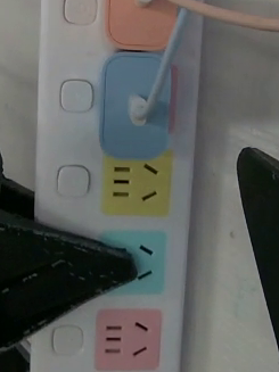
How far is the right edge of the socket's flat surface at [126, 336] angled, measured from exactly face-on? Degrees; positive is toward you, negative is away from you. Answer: -10
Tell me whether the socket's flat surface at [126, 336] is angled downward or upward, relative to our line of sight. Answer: Down
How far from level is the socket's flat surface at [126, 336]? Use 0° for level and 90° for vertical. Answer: 50 degrees
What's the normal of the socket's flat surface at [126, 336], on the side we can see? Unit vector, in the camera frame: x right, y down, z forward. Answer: x=0.17, y=0.31, z=-0.94
